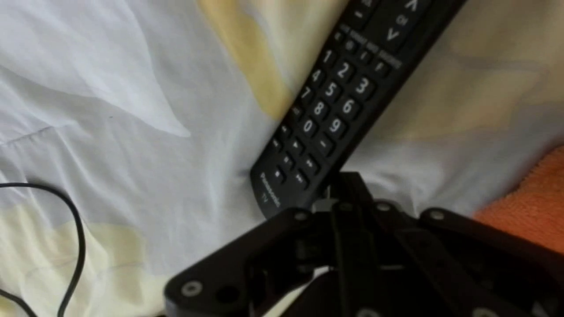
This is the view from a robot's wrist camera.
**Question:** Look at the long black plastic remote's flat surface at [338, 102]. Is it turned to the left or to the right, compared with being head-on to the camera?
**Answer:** left

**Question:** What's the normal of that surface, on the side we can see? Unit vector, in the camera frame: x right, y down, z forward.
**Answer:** [-0.74, -0.06, -0.67]

